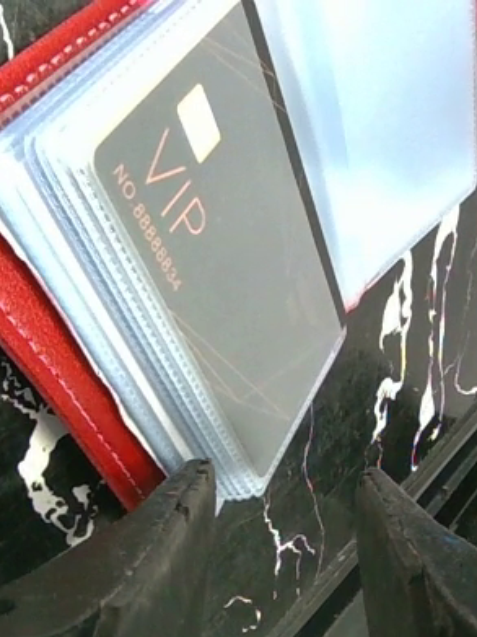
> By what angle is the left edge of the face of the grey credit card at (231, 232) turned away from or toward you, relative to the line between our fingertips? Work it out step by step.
Normal (right, down, forward): [0.82, 0.12, -0.55]
Line between the fingertips: [1.00, 0.00, -0.08]
Result: toward by 60°
